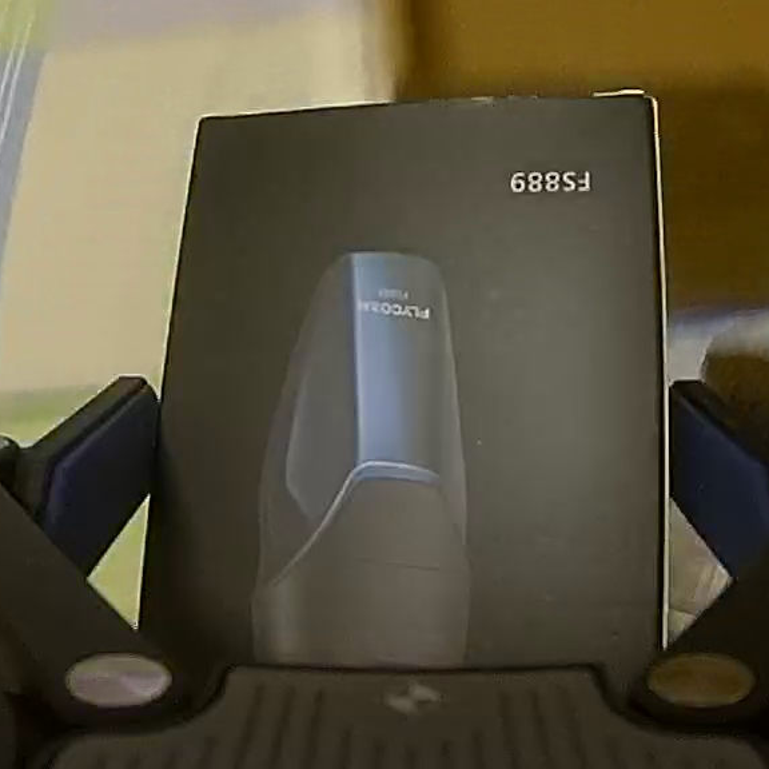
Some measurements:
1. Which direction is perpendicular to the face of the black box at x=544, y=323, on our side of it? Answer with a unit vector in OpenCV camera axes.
x=-0.16, y=-0.29, z=-0.95
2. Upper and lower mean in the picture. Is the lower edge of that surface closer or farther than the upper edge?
Closer.
